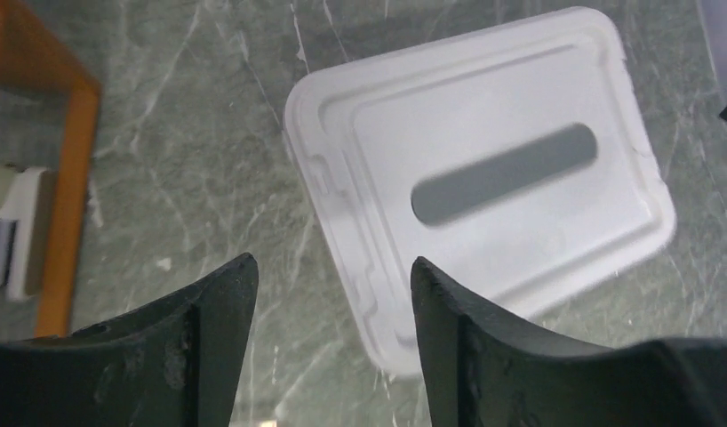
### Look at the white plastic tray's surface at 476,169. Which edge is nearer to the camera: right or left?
left

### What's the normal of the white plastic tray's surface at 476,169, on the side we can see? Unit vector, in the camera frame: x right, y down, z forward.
[0.28, -0.04, -0.96]

